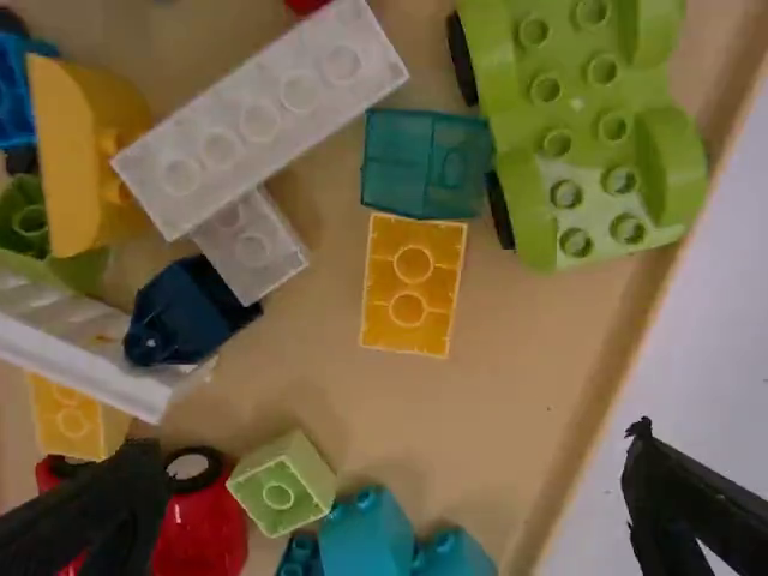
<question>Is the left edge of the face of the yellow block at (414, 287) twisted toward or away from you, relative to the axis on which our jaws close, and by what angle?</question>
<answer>Away from me by 7 degrees.</answer>
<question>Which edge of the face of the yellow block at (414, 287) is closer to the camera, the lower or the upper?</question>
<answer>The upper edge.</answer>
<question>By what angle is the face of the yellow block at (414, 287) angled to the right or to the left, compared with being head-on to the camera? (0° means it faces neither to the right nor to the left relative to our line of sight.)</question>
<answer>To the left by 5 degrees.</answer>
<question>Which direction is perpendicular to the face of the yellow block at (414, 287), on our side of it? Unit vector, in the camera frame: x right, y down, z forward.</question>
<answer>x=-0.14, y=0.25, z=-0.96</answer>
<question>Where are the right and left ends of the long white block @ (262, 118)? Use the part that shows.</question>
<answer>(385, 30) and (139, 207)</answer>
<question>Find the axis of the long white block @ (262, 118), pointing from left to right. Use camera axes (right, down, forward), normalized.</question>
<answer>x=0.84, y=-0.52, z=-0.16</answer>
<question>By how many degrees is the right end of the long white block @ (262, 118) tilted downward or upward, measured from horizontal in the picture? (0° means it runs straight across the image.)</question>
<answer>Upward by 36 degrees.</answer>
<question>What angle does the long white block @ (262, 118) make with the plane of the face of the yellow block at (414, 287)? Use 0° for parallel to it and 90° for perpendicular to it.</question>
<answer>6 degrees.</answer>
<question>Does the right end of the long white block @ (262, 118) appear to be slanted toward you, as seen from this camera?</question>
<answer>Yes.</answer>
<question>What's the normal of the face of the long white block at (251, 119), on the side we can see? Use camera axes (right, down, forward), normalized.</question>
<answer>x=-0.01, y=0.29, z=-0.96</answer>
